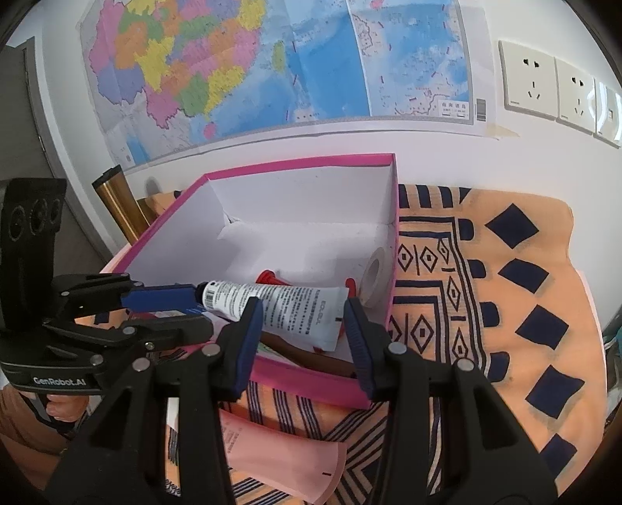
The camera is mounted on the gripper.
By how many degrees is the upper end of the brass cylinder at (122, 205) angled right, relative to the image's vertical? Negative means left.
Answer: -28
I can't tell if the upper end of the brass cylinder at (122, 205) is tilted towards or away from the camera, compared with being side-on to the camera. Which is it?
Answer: towards
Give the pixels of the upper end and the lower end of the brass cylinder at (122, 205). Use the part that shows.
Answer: (105, 171) and (140, 238)
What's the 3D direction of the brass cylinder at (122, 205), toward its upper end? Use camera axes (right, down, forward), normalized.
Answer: [-0.13, -0.73, -0.67]
